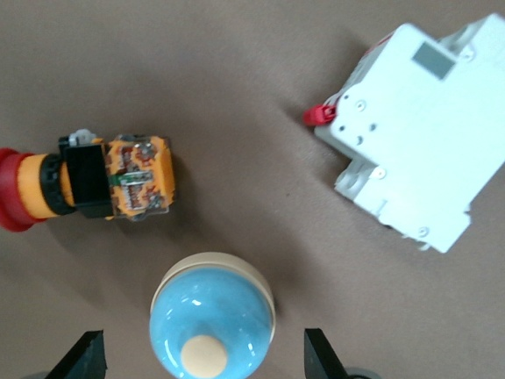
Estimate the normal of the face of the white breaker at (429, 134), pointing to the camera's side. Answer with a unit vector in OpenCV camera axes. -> (0.00, 0.15, -0.99)
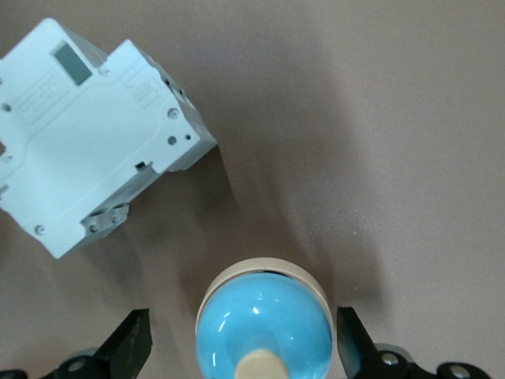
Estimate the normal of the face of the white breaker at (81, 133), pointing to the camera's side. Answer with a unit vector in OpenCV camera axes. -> (-0.07, 0.09, -0.99)
